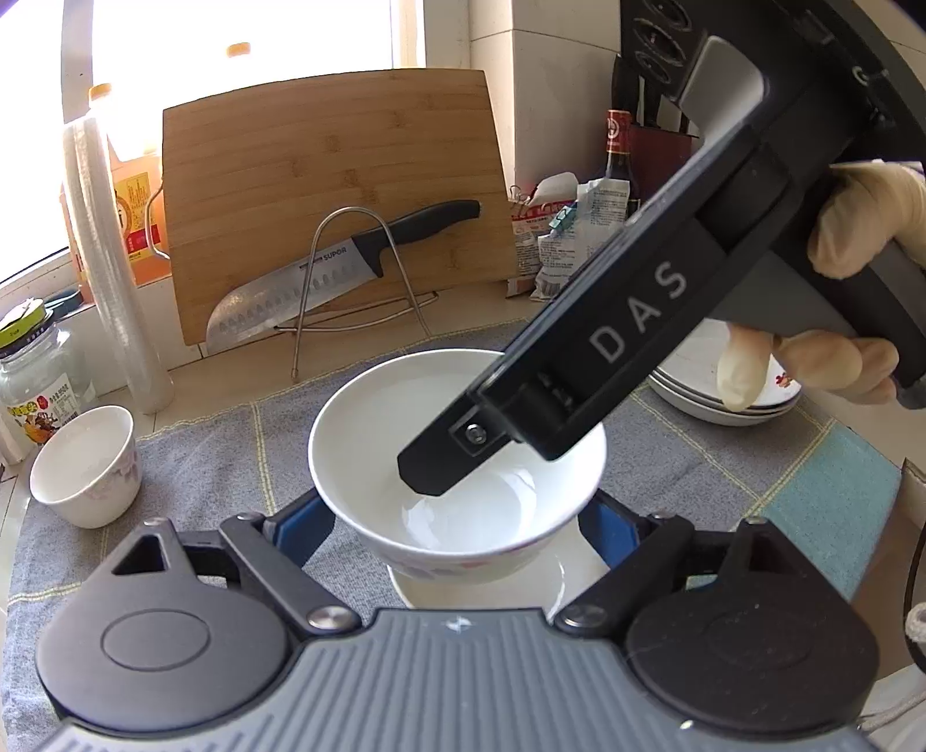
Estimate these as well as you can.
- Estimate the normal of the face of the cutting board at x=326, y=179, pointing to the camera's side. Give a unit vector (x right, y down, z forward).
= (0.36, 0.16, -0.92)
